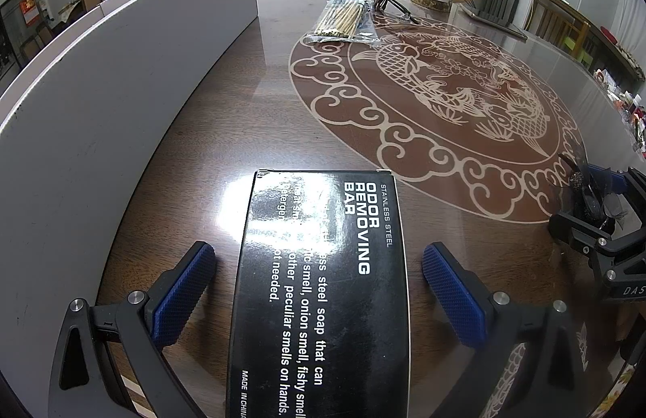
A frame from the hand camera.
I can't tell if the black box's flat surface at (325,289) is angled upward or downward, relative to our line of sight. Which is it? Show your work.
Normal (right, down, forward): [0.01, -0.47, -0.88]
Result: Up.
